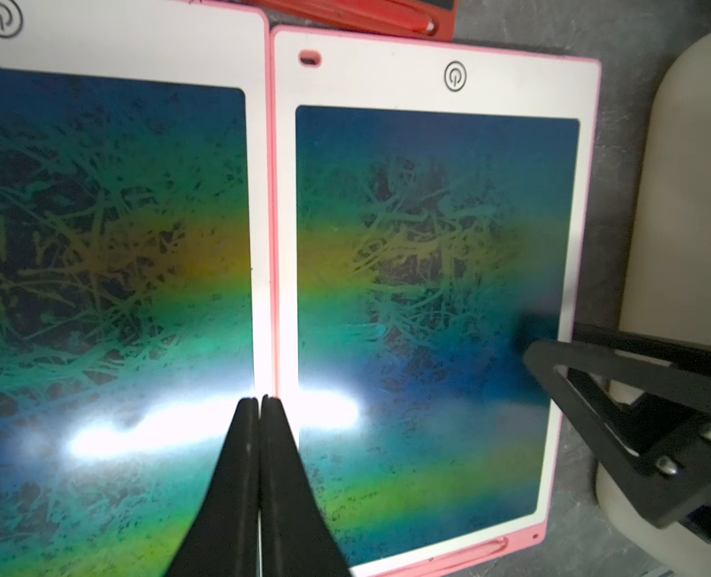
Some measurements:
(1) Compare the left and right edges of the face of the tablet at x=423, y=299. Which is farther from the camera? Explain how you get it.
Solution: Normal (right, down, forward): [0.54, 0.14, -0.83]
Result: The right edge
